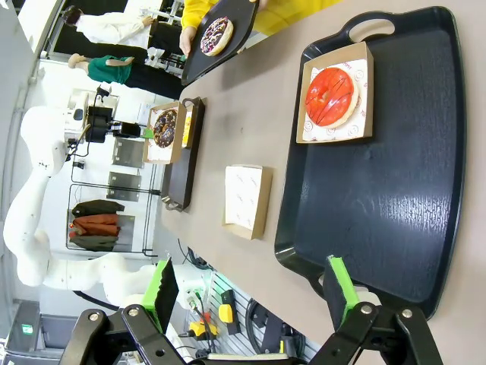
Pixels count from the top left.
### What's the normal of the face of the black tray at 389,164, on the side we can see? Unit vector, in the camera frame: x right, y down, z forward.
[-0.83, -0.13, -0.54]

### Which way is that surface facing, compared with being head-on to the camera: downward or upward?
Upward

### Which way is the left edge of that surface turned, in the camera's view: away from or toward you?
Away from me

